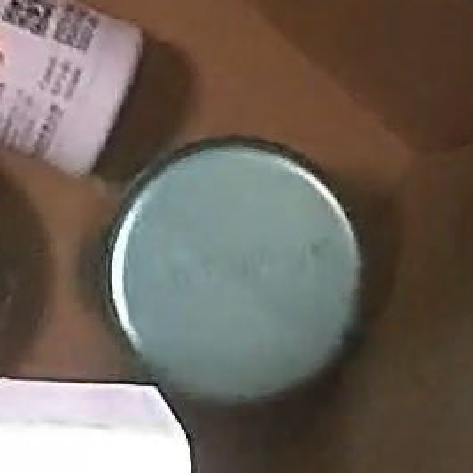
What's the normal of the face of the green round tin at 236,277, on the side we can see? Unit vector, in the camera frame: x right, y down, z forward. x=0.21, y=0.00, z=-0.98
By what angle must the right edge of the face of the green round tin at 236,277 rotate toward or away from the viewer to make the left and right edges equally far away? Turn it toward the viewer by 12°.
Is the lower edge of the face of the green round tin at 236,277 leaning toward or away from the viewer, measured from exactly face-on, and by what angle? Away by 2°.
